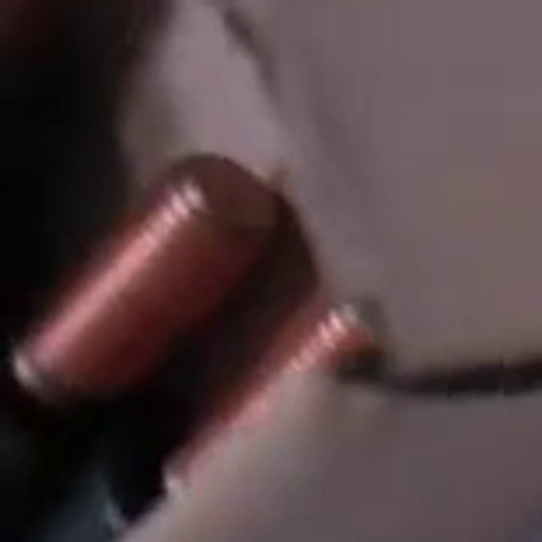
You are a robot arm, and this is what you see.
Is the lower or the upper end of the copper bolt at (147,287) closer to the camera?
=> Upper
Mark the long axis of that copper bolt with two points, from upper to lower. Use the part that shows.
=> (255,177) and (37,400)
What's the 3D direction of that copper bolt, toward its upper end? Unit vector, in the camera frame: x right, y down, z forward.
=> (0.57, -0.59, -0.58)
